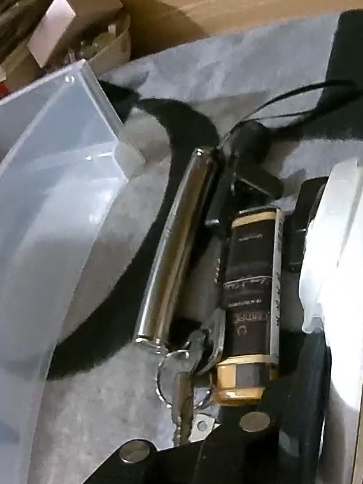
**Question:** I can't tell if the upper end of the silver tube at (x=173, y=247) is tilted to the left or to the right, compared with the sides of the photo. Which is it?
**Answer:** Right.

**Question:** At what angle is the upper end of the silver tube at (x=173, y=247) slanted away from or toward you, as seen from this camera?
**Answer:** 30° away.

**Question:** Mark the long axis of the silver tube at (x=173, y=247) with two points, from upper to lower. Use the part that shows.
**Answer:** (x=209, y=147) and (x=146, y=348)

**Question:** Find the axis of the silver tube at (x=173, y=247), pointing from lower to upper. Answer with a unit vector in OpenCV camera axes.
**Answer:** [0.27, -0.83, 0.48]

